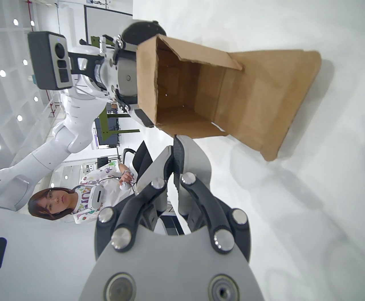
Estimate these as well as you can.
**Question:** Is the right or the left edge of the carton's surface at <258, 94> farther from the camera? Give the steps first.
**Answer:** Normal (right, down, forward): [-0.86, 0.17, -0.48]
Result: The left edge.

